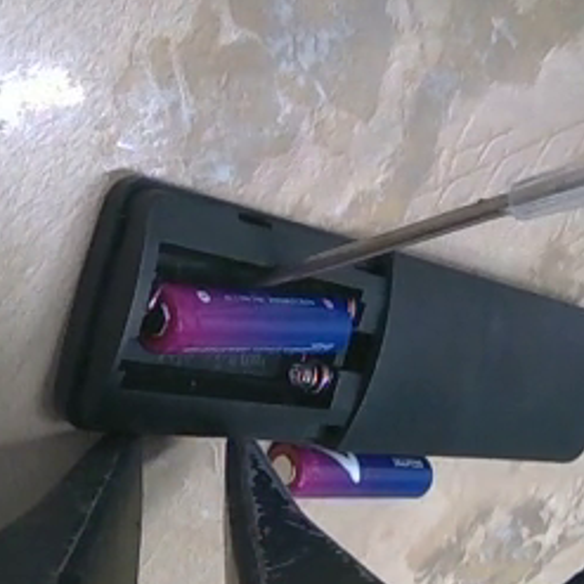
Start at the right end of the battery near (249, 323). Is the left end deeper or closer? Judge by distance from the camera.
closer
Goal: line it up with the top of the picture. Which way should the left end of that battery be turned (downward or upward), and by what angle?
turn it 3 degrees down
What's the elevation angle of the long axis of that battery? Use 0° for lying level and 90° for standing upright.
3 degrees
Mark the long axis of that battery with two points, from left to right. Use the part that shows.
(141, 317) and (357, 329)
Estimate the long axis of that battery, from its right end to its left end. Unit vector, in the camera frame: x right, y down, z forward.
x=-0.74, y=-0.06, z=-0.67
